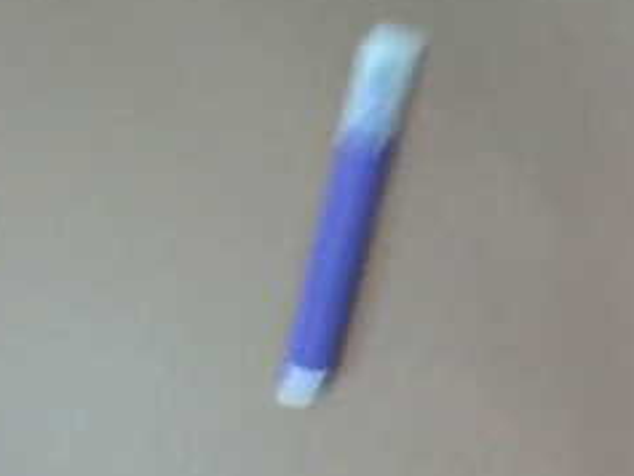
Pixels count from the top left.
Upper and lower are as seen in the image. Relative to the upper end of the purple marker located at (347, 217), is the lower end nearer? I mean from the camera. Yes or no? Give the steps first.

Ends: lower (300, 409); upper (395, 23)
Axis, upper to lower (right, down, forward): (-0.23, 0.93, 0.28)
Result: No.

